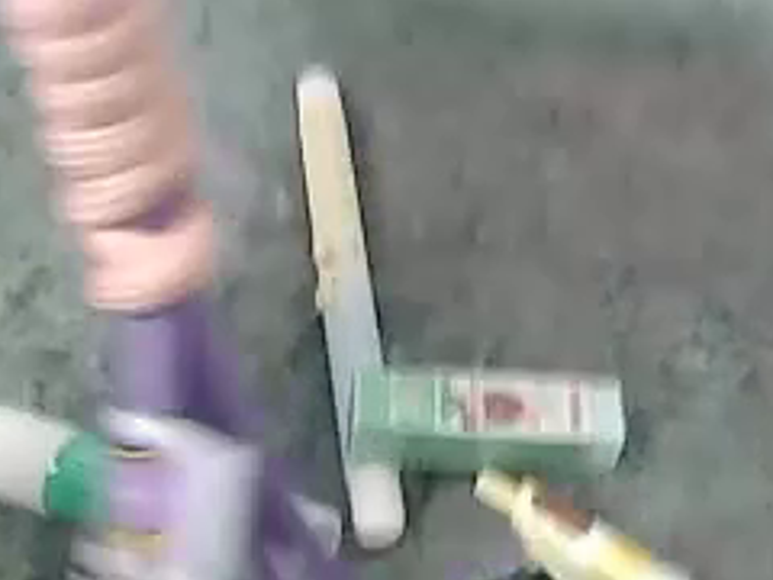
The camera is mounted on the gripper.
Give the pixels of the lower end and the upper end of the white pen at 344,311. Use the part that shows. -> 370,550 and 317,68
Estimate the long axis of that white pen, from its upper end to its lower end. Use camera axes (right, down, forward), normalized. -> (0.10, 0.77, -0.63)
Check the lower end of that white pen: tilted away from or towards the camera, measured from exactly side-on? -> towards
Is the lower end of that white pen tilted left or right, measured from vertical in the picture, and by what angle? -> right by 6 degrees
